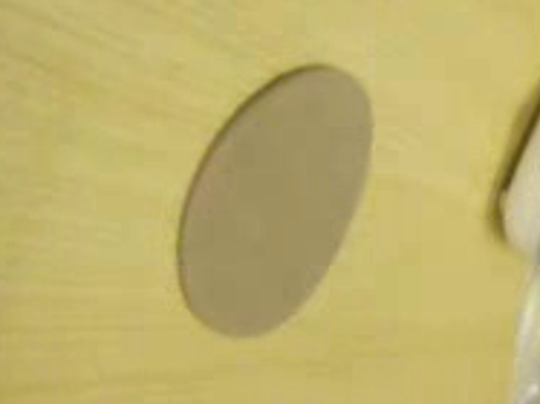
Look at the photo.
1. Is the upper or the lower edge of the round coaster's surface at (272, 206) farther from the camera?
lower
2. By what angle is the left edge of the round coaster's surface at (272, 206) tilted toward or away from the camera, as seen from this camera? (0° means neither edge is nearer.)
toward by 50 degrees
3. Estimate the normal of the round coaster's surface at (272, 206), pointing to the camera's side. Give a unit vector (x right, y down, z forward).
(0.74, 0.28, -0.62)
